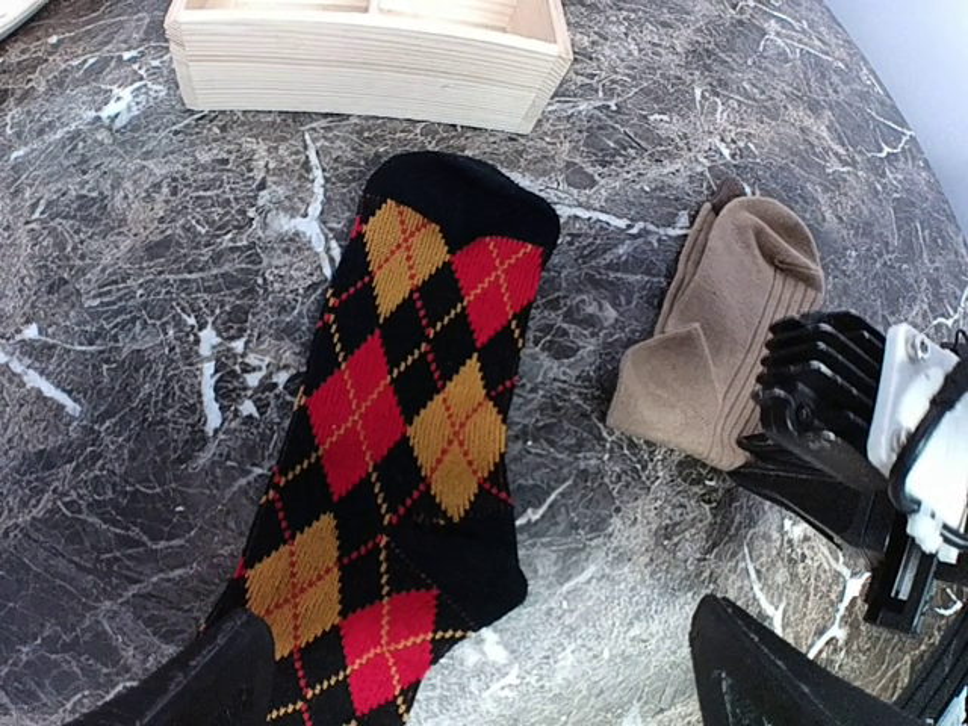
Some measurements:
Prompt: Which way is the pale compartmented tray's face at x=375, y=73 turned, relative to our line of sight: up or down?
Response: down

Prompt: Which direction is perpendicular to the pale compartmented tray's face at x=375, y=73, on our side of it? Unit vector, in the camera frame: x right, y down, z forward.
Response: [0.04, 0.97, -0.25]

